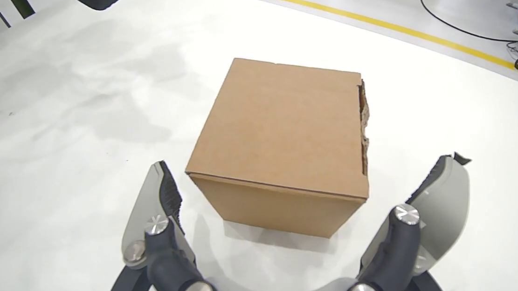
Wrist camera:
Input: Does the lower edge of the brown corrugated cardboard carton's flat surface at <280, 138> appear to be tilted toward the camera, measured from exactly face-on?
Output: yes
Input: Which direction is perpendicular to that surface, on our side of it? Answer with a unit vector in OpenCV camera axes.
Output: x=-0.13, y=-0.54, z=-0.83
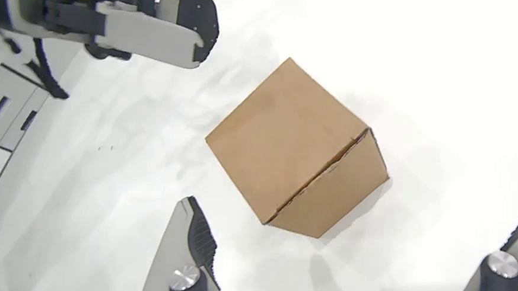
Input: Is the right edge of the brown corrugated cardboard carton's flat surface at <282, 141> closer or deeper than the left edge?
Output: closer
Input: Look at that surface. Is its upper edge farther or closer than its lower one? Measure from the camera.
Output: farther
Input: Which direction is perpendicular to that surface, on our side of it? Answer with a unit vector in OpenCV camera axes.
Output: x=-0.54, y=-0.35, z=-0.76
